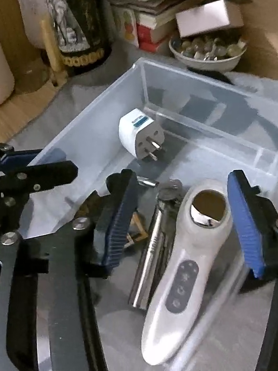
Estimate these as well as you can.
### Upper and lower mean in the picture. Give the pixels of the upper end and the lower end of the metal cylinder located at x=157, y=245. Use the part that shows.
x=175, y=180 and x=138, y=309

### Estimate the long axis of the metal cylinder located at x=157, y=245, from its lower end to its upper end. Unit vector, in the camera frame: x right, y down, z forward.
x=0.31, y=-0.87, z=0.37

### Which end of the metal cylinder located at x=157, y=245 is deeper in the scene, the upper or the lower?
upper

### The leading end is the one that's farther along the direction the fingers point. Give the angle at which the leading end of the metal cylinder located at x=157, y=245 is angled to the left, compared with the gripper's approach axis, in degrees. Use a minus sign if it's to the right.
-16

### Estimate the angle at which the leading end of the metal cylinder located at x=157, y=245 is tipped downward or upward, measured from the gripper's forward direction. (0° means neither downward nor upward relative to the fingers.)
34 degrees up

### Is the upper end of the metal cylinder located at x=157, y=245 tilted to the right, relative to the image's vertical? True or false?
true

